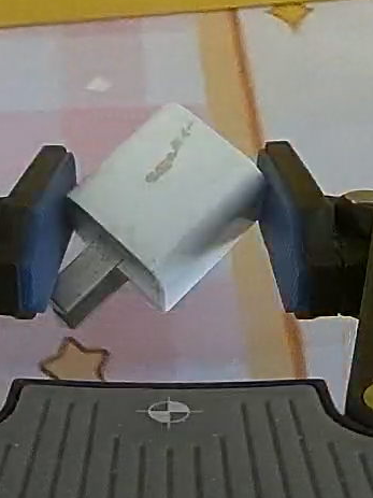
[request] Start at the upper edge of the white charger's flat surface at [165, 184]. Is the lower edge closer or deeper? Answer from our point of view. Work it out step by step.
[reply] Normal (right, down, forward): (-0.02, -0.35, -0.94)
Result: closer
